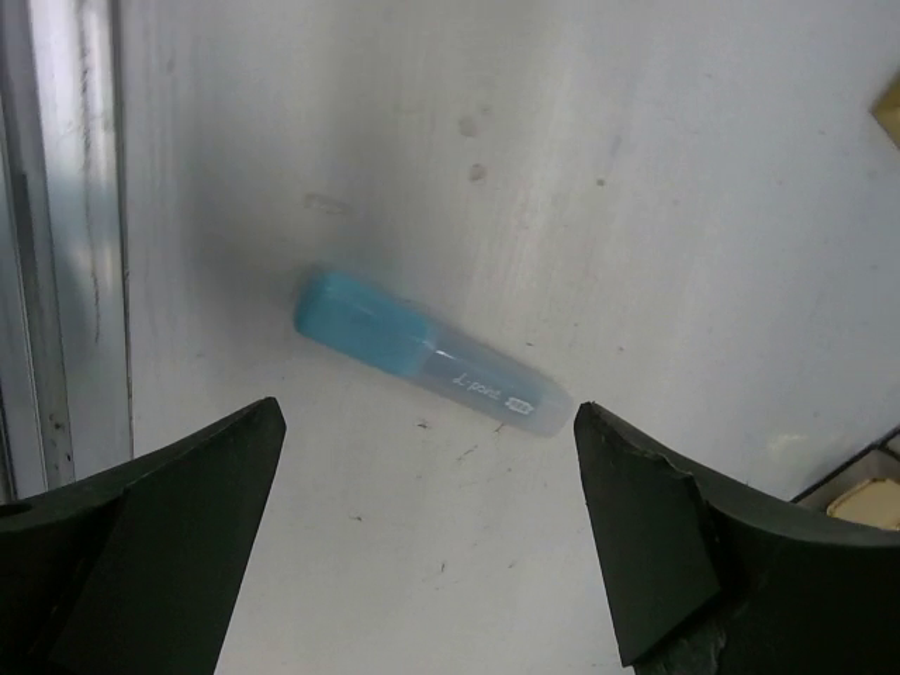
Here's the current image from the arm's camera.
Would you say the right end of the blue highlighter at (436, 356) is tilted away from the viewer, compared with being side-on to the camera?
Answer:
yes
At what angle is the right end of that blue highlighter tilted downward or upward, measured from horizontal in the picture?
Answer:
25° down
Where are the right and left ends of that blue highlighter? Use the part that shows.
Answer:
(569, 418) and (303, 292)
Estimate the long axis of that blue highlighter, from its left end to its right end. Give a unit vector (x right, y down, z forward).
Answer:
x=0.75, y=0.38, z=0.54
